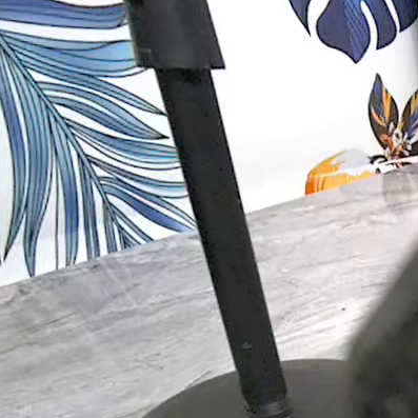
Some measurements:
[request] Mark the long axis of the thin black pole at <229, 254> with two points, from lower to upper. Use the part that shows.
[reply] <269, 413> and <183, 68>
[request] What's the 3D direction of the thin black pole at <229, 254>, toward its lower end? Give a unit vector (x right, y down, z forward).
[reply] x=0.15, y=0.98, z=0.14
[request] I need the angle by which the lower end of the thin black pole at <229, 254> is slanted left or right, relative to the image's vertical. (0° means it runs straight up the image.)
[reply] Right by 14 degrees.
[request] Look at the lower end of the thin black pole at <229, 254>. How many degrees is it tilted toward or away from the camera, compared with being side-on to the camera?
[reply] Away from the camera by 11 degrees.
